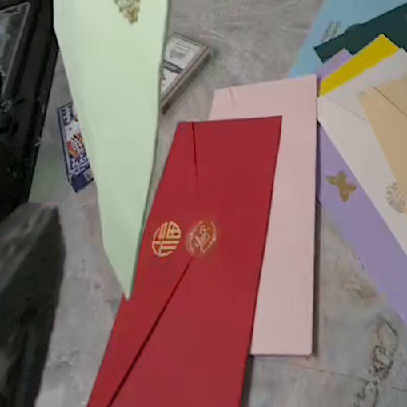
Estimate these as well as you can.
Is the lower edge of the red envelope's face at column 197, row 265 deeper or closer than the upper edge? Closer
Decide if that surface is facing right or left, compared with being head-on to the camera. Left
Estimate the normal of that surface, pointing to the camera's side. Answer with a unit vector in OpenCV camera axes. (-0.32, -0.53, -0.79)
